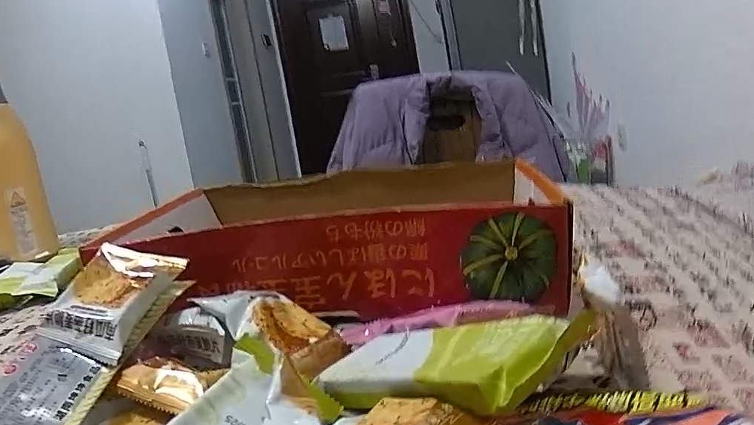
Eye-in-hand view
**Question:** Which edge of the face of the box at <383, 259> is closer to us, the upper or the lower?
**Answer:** Upper

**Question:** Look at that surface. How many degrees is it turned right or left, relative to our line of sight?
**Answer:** Left by 5 degrees

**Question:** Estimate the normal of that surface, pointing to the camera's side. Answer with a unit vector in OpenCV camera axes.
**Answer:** [-0.09, 0.25, -0.96]

